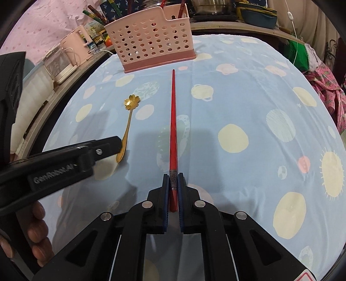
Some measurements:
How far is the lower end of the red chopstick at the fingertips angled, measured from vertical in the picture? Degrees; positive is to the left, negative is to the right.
0

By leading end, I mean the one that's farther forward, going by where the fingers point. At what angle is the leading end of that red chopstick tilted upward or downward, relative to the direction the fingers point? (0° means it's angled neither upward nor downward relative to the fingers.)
43° upward

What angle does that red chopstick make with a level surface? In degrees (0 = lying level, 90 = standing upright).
1°

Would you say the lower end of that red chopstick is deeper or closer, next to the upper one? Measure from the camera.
closer

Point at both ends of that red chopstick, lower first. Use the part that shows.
173,212 and 173,69

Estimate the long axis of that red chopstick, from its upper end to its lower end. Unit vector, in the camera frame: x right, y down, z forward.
[0.00, 0.83, -0.56]

